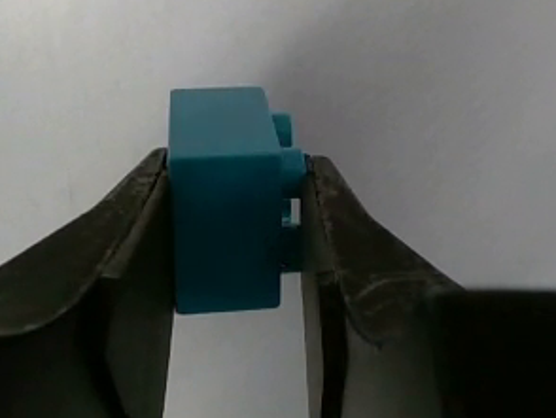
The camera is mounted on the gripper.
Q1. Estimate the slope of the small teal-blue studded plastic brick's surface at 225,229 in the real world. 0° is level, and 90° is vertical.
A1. 11 degrees

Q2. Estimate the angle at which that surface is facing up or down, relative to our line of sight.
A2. down by 31 degrees

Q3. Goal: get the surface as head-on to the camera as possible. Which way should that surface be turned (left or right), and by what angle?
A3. turn it left by 1 degree

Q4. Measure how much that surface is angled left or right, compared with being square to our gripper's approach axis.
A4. right by 5 degrees

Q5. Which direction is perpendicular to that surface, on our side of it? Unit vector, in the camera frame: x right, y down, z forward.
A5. [0.08, 0.49, -0.87]

